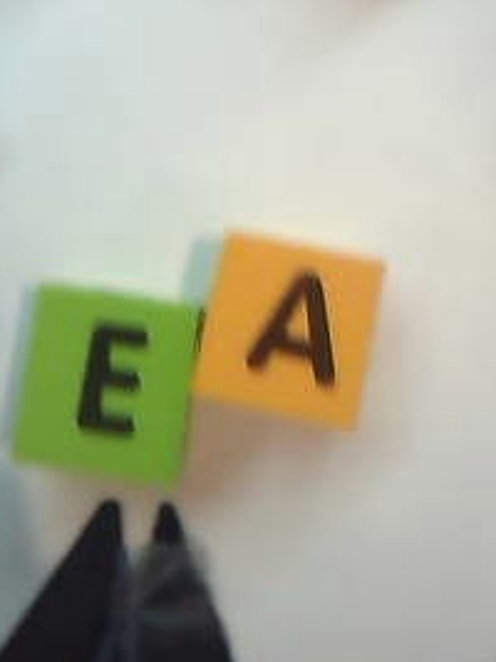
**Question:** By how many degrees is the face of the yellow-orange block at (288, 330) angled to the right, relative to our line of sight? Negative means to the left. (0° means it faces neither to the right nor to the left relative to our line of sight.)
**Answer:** 3

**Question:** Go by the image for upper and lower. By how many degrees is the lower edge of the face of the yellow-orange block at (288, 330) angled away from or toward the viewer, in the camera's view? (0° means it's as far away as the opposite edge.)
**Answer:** 2° away

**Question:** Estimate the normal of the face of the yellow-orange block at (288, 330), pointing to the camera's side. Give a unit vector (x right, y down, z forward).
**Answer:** [0.01, 0.04, -1.00]

